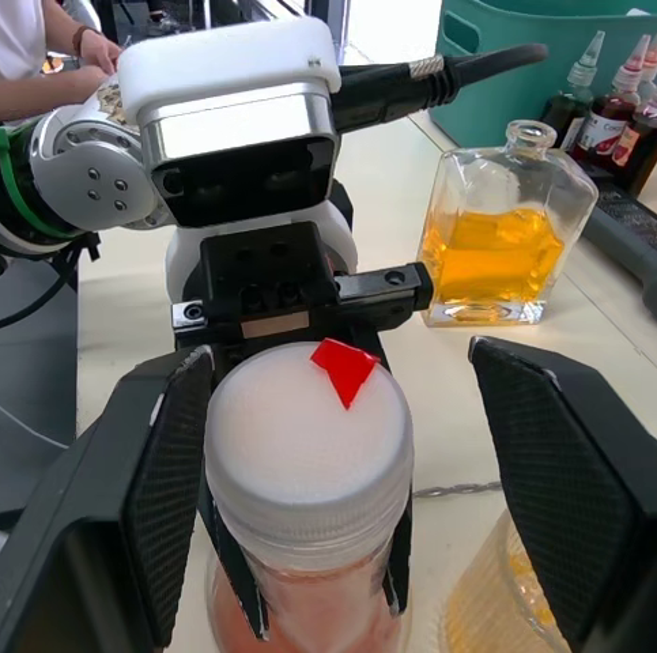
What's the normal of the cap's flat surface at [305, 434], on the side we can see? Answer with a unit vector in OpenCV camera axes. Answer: x=-0.05, y=-0.63, z=-0.77
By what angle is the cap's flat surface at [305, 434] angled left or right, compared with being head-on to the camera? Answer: 5° left
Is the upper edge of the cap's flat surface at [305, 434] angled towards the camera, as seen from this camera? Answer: no
